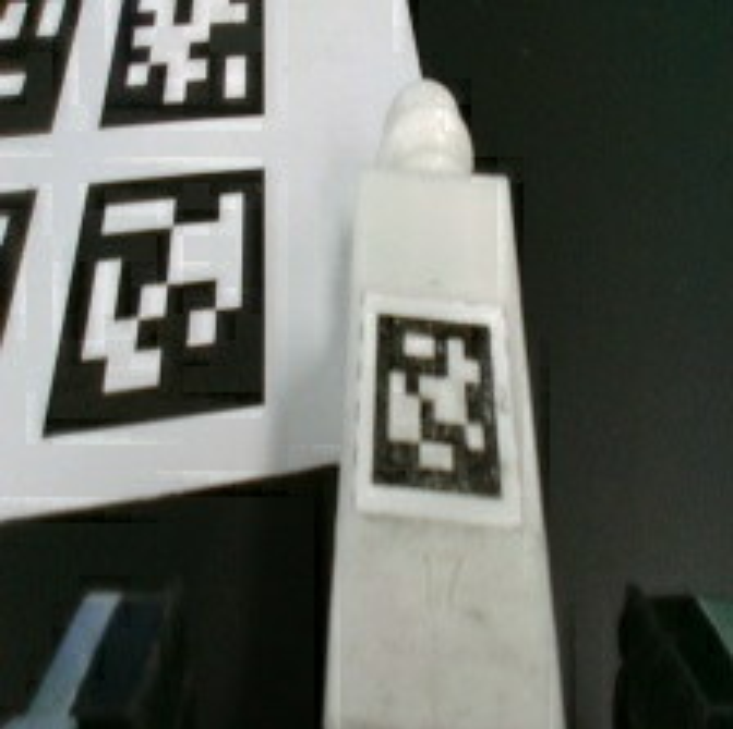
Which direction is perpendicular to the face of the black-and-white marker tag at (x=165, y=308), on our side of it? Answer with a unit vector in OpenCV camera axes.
(0.03, -0.64, -0.77)

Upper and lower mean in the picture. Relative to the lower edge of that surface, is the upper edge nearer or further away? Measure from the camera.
Further away.

